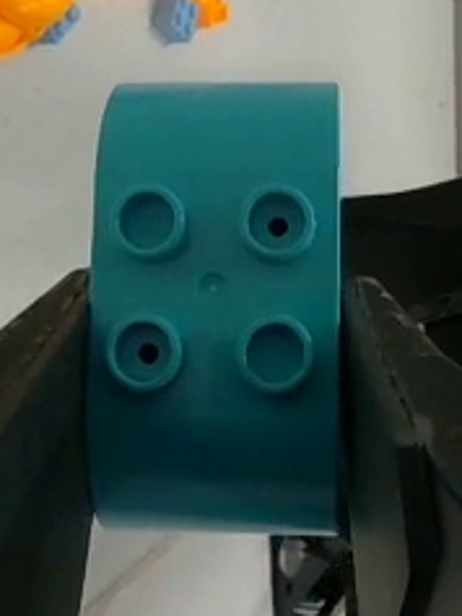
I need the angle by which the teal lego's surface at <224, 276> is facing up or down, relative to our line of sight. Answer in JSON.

{"direction": "up", "degrees": 7}

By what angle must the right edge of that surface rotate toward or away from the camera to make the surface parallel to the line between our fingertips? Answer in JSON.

{"turn": "toward", "degrees": 1}

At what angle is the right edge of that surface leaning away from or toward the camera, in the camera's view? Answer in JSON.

{"direction": "toward", "degrees": 2}

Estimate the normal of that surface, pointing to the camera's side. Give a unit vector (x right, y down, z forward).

x=-0.03, y=-0.09, z=-1.00

